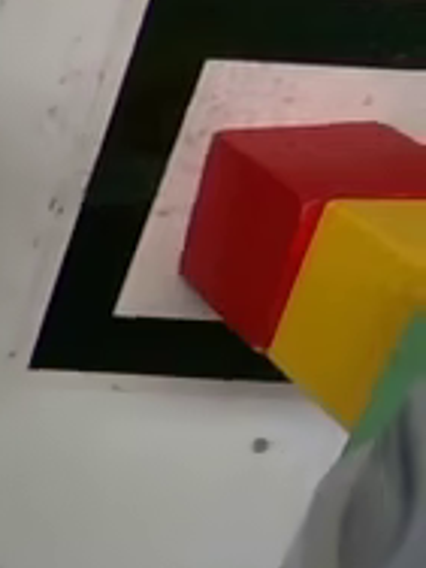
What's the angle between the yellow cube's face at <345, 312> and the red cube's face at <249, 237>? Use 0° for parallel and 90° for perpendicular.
3 deg.

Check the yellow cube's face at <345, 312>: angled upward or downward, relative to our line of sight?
Downward.

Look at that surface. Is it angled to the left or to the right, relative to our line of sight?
To the left.

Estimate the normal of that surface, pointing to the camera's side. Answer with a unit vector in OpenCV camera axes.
[-0.84, 0.10, -0.53]

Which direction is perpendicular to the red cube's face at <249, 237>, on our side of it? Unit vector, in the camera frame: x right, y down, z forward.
[-0.82, 0.14, -0.55]

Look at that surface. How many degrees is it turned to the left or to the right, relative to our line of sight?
55 deg to the left.

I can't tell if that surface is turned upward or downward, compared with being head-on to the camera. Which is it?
Downward.

